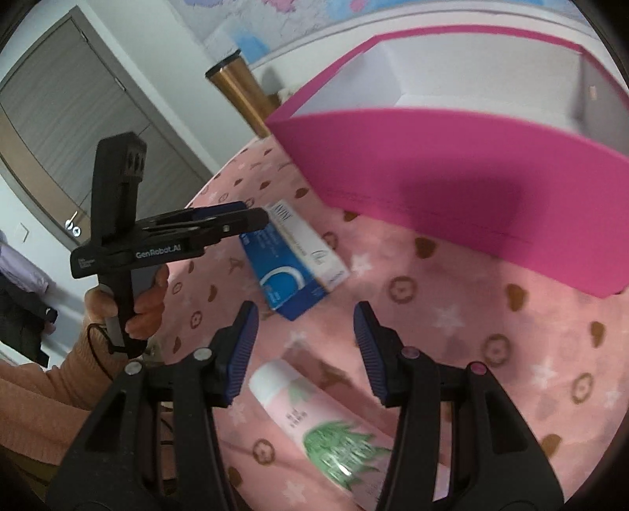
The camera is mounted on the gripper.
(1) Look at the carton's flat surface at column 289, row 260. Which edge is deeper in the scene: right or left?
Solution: left
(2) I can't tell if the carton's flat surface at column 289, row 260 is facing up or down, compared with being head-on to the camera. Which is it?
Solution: up
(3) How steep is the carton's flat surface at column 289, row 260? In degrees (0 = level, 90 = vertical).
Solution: 2°
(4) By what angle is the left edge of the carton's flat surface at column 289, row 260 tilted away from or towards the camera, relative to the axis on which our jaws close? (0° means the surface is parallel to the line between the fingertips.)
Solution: 26° away
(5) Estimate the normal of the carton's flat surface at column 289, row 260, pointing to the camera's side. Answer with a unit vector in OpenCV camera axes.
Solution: (-0.41, -0.56, -0.72)
